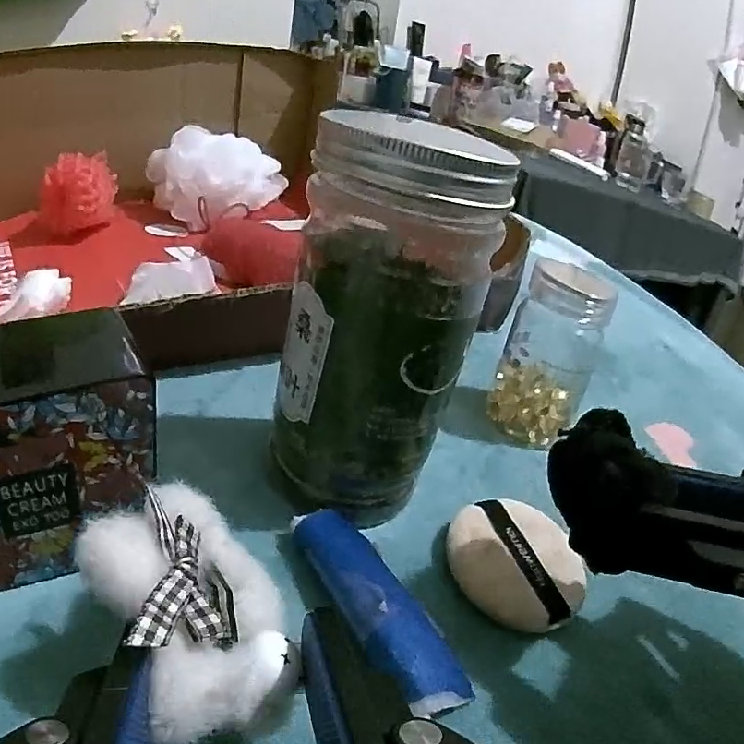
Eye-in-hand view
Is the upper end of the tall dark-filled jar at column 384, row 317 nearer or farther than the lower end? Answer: nearer
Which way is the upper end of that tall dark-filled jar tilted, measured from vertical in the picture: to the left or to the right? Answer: right
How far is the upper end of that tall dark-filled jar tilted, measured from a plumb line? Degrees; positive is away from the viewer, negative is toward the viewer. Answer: 1
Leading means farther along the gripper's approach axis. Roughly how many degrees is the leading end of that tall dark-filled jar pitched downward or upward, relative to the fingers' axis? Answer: down by 62°
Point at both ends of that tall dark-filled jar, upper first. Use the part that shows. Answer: column 428, row 121 and column 329, row 514
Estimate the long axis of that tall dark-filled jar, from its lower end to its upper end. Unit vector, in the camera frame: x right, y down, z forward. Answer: x=0.23, y=-0.84, z=-0.49
